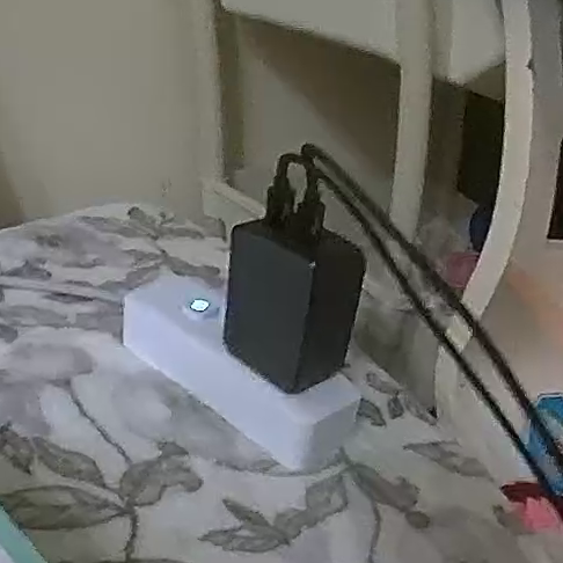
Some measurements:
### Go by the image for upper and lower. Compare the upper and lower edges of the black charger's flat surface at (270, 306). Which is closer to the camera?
Upper

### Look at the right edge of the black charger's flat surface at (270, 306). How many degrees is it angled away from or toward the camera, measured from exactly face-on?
38 degrees toward

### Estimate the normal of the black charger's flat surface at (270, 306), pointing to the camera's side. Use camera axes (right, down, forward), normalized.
[-0.57, 0.29, -0.77]

